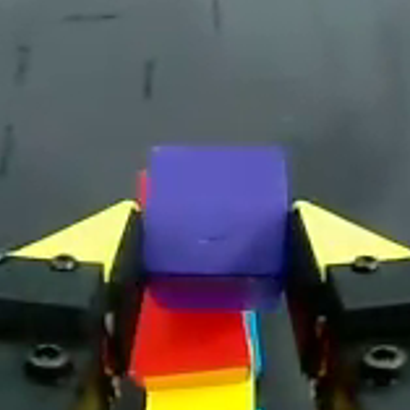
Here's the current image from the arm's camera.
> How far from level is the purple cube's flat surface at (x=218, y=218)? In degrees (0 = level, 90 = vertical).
3 degrees
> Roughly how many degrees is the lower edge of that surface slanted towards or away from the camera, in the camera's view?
Towards by 22 degrees
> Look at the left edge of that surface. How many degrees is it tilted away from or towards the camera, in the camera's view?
Away by 1 degree
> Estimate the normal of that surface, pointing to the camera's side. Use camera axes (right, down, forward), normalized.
[-0.03, -0.40, -0.92]
